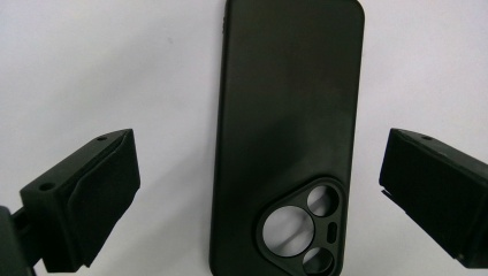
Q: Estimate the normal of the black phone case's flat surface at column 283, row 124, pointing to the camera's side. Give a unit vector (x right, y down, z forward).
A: [0.11, 0.06, -0.99]
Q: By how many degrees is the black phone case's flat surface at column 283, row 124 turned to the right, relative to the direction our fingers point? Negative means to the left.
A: 6
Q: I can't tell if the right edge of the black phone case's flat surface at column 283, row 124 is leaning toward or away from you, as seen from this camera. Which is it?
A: away from me
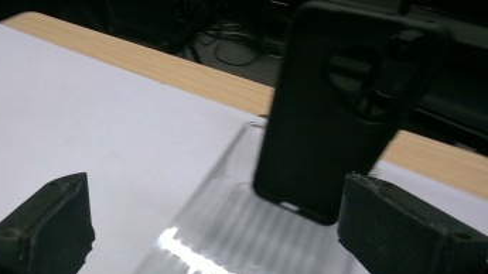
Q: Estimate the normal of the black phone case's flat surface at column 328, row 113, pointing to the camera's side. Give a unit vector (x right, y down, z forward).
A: [-0.35, 0.56, -0.75]
